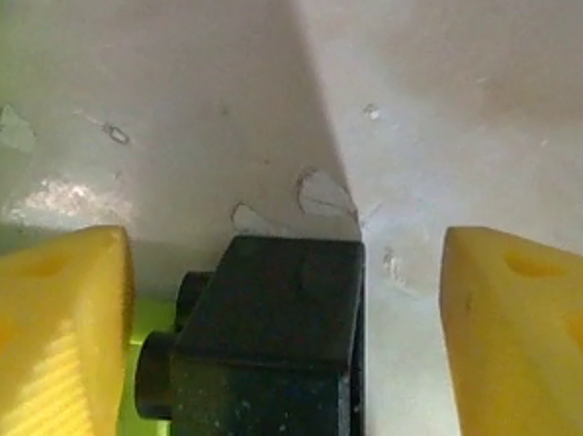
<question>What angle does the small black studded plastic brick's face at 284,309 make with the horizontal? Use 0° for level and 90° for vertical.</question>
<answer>85°</answer>
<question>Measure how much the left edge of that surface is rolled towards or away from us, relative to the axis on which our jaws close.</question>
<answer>away by 1°</answer>
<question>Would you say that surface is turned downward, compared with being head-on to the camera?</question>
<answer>no</answer>
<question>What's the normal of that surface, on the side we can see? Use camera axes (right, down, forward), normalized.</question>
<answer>(-0.01, -0.90, -0.45)</answer>
